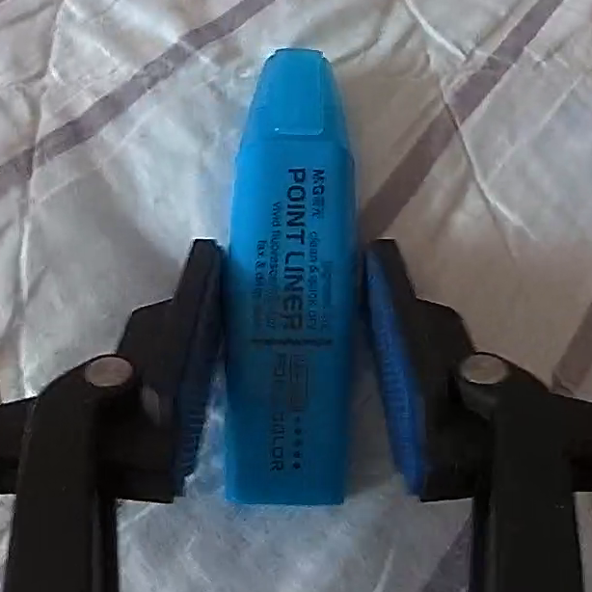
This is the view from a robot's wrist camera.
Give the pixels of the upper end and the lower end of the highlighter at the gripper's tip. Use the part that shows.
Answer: (300, 48) and (288, 506)
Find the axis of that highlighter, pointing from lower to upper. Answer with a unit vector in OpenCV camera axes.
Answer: x=0.02, y=-0.95, z=0.32
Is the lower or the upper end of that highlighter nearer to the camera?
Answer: Lower.
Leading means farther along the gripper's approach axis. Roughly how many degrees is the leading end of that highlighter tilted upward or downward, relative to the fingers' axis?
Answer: 38 deg up.
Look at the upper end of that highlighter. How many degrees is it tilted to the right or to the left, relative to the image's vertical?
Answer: 2 deg right.
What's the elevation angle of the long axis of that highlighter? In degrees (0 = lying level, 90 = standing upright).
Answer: 4 deg.
